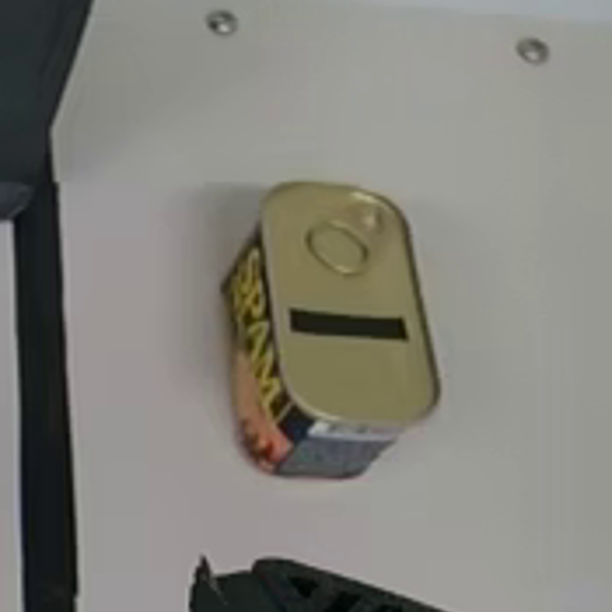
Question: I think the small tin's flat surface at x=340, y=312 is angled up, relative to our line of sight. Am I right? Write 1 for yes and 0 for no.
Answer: 1

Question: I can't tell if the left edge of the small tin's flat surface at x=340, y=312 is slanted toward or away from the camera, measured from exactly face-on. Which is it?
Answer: toward

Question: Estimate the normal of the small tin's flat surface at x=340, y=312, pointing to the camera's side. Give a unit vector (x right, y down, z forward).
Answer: x=0.33, y=-0.56, z=-0.76

